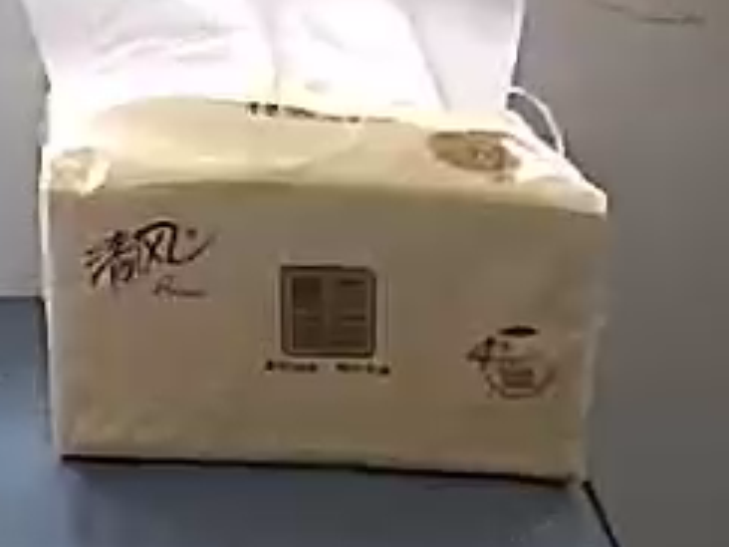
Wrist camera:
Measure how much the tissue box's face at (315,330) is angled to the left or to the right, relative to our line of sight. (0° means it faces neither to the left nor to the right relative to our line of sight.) 6 degrees right
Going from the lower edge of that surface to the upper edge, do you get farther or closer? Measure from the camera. Closer
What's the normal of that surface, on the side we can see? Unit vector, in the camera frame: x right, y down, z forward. [0.13, 0.32, -0.94]
